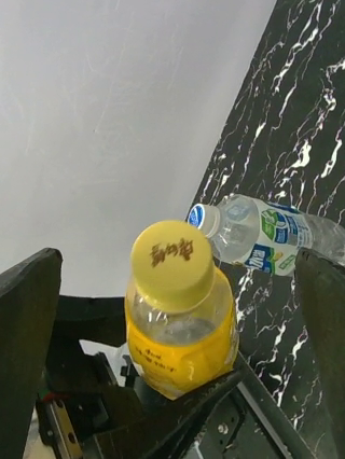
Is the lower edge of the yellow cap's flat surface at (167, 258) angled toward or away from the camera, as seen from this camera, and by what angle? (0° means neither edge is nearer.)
Toward by 15 degrees
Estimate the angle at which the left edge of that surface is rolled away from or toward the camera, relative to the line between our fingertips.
0 degrees
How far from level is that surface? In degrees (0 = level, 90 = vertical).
58 degrees
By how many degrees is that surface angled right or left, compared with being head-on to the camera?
Left by 2 degrees
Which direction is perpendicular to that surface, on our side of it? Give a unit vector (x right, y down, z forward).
[-0.03, -0.32, -0.95]
